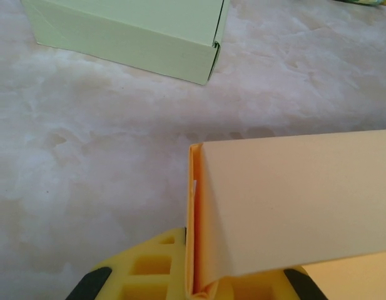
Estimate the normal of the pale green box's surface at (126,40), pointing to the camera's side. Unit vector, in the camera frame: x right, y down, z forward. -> [-0.17, 0.84, -0.51]
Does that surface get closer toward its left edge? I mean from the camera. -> No
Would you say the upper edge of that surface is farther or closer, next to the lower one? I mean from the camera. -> Closer
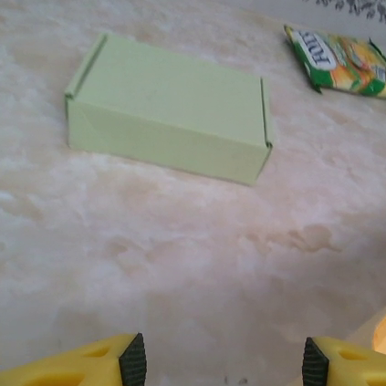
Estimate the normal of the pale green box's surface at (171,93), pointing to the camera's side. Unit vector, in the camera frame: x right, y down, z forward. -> [0.22, -0.66, -0.72]
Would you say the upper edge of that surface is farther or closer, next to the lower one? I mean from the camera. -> Farther
